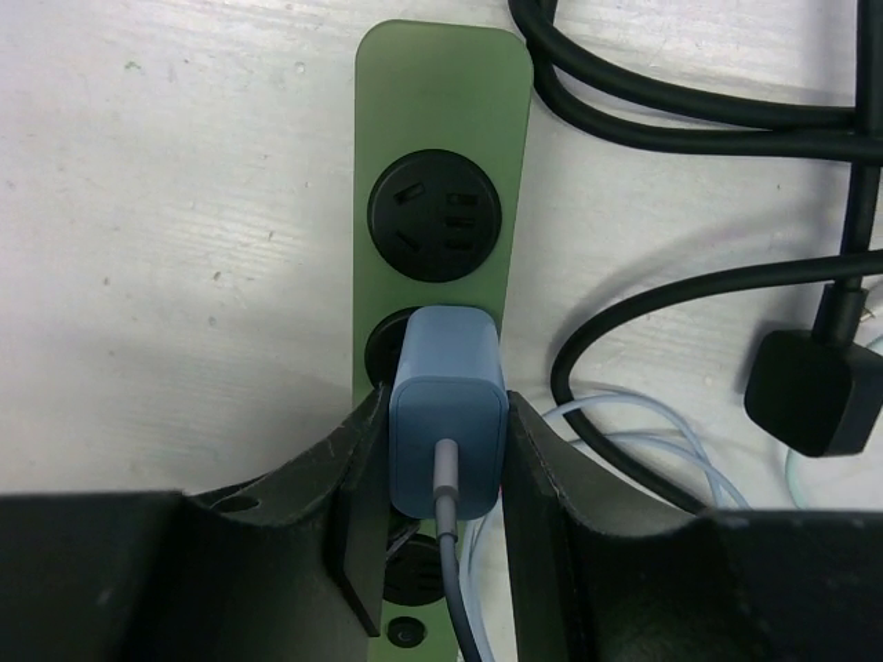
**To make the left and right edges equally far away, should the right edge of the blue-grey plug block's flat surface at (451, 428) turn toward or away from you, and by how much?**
Turn it away from me by 3°

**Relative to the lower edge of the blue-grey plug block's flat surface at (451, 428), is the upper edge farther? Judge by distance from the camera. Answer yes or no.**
No

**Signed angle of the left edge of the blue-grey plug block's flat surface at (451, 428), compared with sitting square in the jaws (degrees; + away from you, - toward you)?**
3

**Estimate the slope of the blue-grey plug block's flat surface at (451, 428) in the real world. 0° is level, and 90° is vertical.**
6°

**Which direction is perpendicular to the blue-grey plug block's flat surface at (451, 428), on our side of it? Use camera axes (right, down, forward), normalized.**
x=-0.07, y=0.31, z=-0.95

